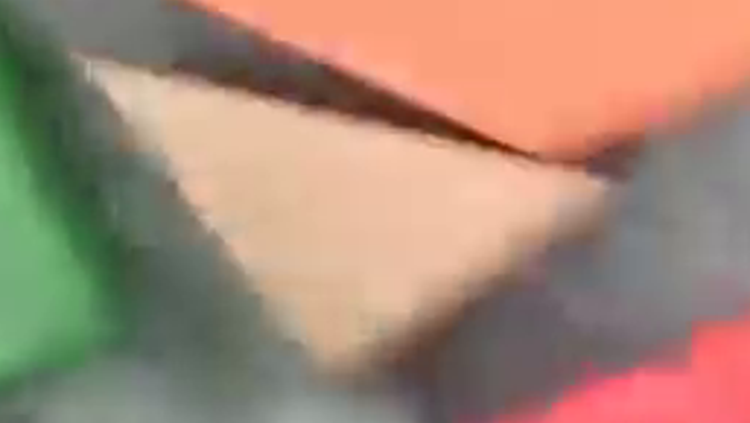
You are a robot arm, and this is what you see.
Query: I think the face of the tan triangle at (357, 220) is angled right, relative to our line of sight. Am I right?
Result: nope
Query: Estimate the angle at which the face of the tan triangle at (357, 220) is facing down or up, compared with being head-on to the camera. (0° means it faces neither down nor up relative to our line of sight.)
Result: 4° down
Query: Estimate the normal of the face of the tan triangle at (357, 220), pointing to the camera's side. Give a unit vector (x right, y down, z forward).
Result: (-0.25, 0.05, -0.97)
